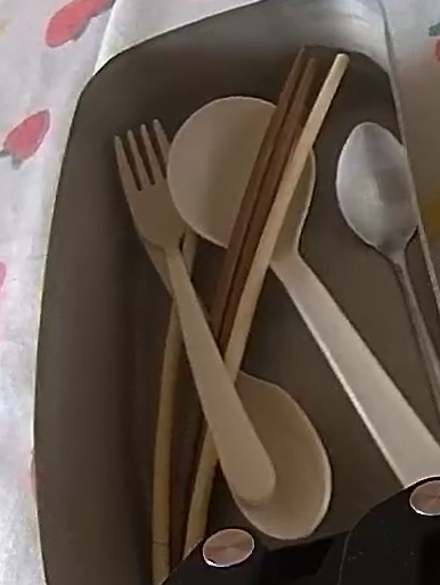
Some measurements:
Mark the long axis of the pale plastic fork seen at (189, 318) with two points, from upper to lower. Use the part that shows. (134, 128) and (267, 499)
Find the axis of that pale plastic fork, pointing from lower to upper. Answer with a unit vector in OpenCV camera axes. [-0.28, -0.68, 0.67]
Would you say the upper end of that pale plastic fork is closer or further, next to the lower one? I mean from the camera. Further.
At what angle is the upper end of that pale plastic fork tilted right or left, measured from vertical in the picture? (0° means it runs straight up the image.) 20° left.
